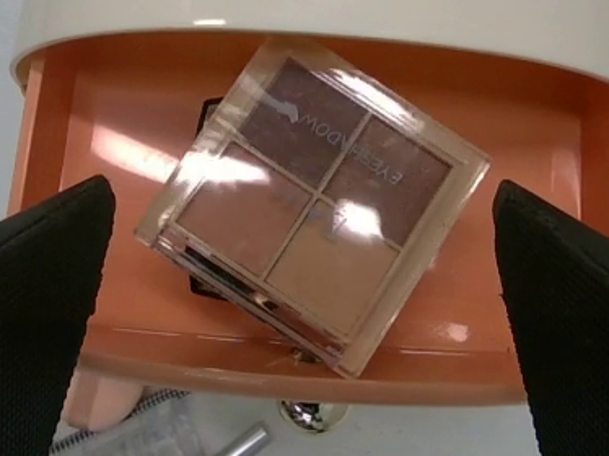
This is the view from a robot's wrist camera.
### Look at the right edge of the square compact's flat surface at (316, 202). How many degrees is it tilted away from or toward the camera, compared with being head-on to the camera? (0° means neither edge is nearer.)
Away by 1°.

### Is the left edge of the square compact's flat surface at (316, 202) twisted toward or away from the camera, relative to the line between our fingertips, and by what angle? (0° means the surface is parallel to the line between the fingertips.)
Toward by 2°.

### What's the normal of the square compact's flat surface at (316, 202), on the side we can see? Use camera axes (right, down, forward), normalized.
[0.00, 0.01, -1.00]

